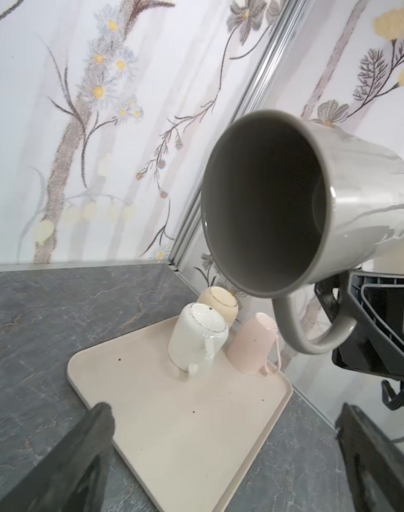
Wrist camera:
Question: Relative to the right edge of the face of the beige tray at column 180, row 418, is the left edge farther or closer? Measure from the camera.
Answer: closer

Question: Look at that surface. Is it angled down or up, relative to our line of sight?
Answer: up

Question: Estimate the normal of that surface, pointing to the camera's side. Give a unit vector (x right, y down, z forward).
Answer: [0.46, -0.83, -0.33]

